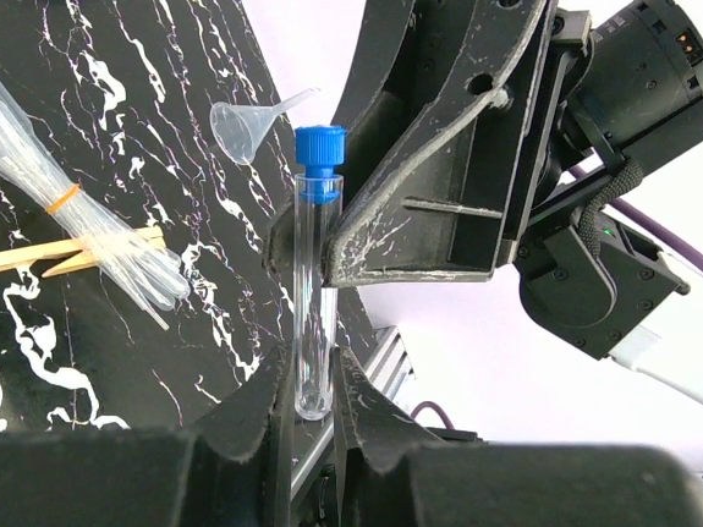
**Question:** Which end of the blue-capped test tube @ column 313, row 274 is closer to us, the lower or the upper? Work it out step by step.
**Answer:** Ends: upper column 316, row 125; lower column 311, row 420
Axis, lower to upper (right, down, forward): x=0.04, y=-0.94, z=-0.32
Result: Upper

